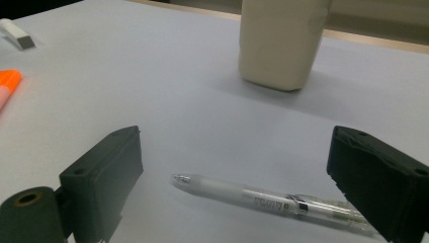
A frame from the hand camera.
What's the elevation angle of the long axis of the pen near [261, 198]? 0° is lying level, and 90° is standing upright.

1°.

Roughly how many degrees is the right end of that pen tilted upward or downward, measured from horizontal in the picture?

11° down.

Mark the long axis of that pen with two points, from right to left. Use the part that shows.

[375, 220] and [170, 180]

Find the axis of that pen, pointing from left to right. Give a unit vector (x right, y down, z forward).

[0.97, 0.14, -0.18]

